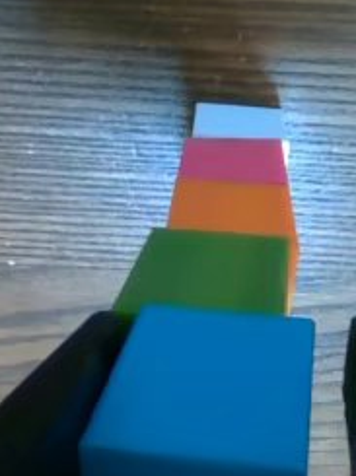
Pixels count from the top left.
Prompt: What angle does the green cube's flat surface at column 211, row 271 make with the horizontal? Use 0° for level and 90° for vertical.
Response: 84°.

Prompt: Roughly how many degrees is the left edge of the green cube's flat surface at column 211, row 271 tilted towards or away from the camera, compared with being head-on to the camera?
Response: Towards the camera by 2°.

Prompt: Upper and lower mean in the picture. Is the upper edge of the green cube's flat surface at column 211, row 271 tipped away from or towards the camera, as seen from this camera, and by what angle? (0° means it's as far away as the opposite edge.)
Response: Away from the camera by 52°.

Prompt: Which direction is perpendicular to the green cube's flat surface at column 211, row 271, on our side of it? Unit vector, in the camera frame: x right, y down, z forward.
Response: [0.00, -0.81, -0.58]

